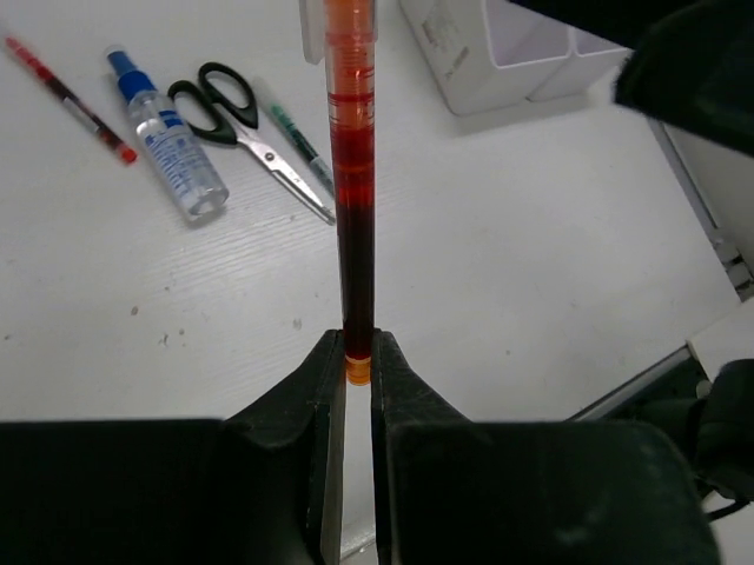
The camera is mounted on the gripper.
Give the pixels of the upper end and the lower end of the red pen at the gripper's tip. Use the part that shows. [350, 0] and [359, 384]
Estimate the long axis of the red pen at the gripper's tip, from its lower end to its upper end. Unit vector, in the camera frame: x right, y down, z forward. [0.01, -0.79, -0.61]
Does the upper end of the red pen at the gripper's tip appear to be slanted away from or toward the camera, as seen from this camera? Toward the camera.
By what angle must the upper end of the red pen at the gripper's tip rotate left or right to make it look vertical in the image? Turn it right by 1 degree.
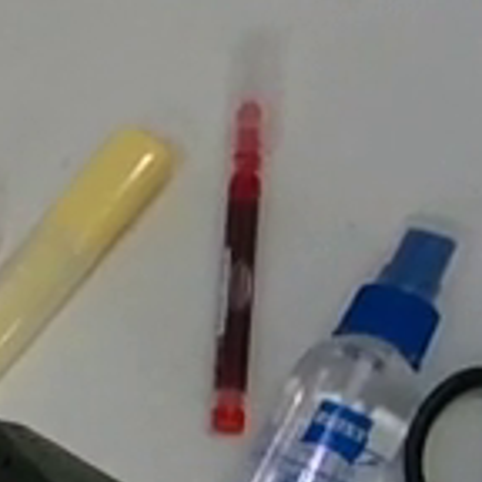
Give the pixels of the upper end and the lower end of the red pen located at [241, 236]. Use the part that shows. [257, 35] and [226, 434]
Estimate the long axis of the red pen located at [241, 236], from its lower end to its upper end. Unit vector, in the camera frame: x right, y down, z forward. [0.06, -0.86, 0.50]
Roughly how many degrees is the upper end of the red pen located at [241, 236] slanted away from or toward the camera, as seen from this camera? Away from the camera by 31 degrees.
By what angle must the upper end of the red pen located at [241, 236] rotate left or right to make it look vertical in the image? Turn it left by 4 degrees.
